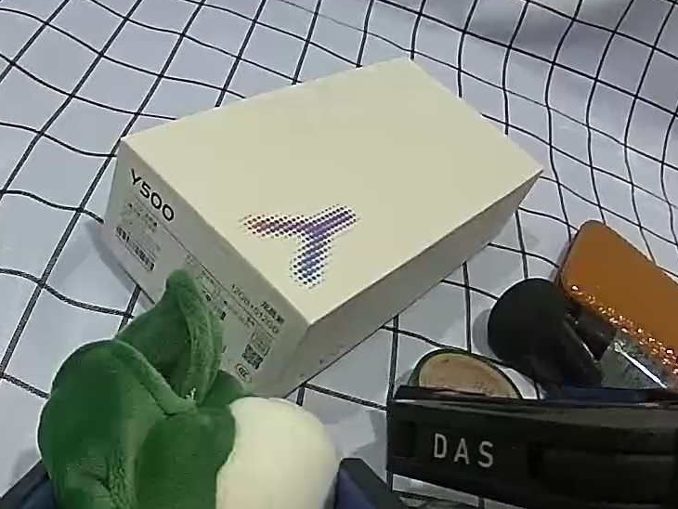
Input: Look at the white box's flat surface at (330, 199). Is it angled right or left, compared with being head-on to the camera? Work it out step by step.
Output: Normal (right, down, forward): x=0.38, y=-0.66, z=-0.65
Result: right
